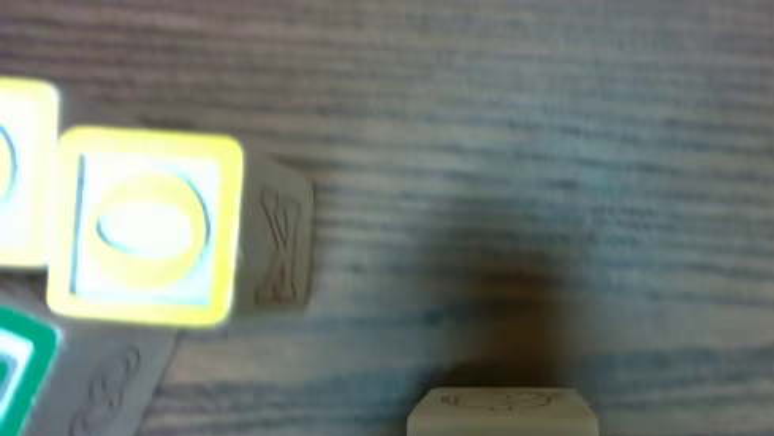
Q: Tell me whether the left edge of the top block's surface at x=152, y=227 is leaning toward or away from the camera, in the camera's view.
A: away from the camera
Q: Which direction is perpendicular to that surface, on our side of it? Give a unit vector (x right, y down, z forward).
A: (-0.20, -0.13, -0.97)
